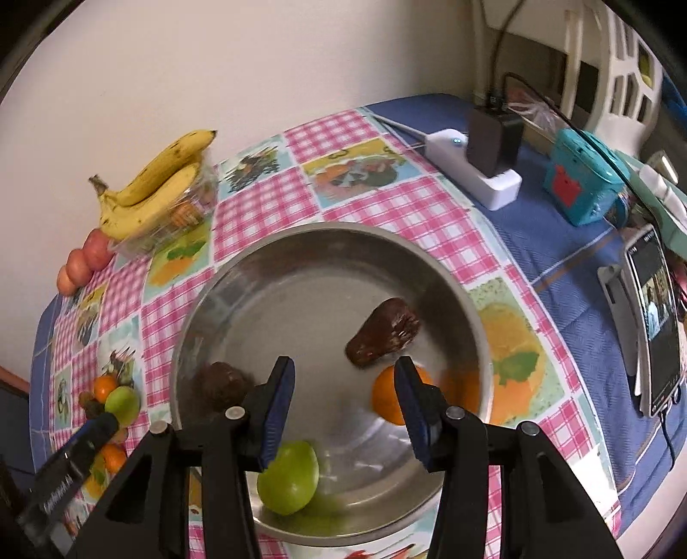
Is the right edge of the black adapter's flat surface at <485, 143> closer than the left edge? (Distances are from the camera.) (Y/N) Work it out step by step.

Normal (right, down, forward): [-0.85, 0.52, -0.10]
Result: Y

